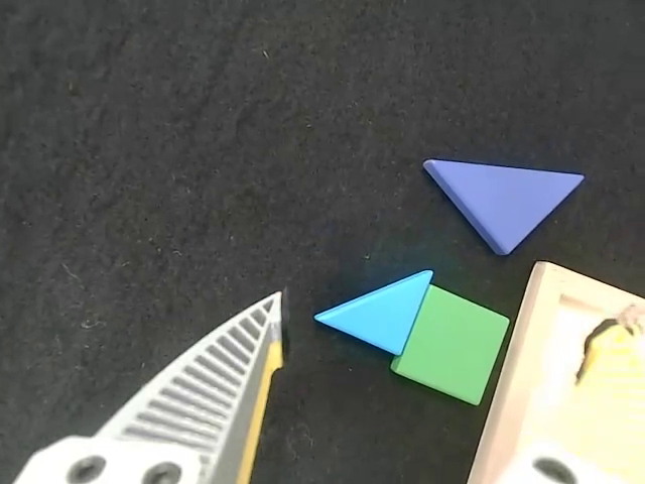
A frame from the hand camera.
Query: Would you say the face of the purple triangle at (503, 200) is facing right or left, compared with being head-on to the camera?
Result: right
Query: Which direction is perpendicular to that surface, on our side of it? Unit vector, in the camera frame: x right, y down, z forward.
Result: [0.15, -0.04, -0.99]
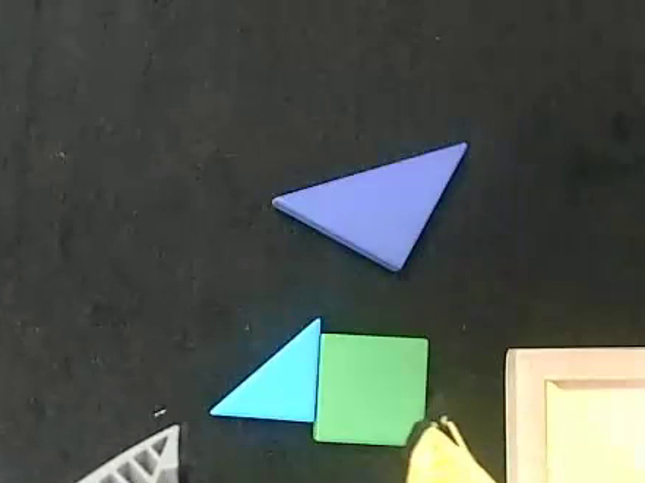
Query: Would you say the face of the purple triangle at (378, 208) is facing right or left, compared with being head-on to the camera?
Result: right
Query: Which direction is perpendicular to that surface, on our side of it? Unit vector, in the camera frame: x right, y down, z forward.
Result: [0.11, -0.16, -0.98]
